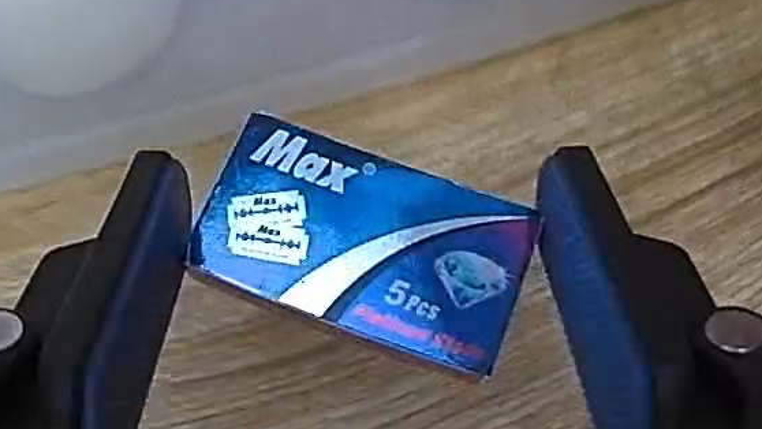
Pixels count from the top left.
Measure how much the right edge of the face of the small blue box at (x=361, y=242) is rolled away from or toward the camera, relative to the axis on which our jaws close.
toward by 1°

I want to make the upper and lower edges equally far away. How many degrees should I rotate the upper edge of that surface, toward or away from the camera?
turn it toward the camera by 13°

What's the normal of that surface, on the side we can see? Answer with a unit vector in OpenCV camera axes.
x=0.02, y=-0.27, z=-0.96

